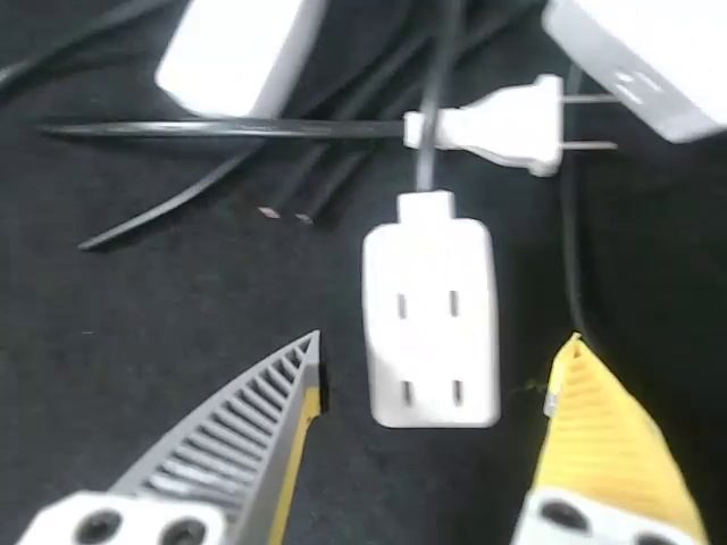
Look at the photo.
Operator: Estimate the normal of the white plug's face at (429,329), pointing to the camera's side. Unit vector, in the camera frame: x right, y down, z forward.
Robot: [-0.12, -0.03, -0.99]
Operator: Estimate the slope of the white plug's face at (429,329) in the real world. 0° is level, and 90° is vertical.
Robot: 2 degrees
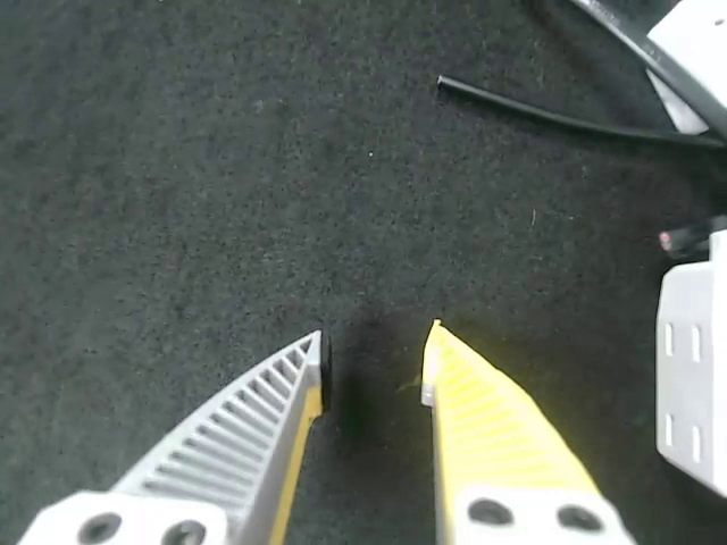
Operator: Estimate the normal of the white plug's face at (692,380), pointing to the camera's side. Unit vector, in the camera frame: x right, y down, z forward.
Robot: [-1.00, -0.07, 0.06]
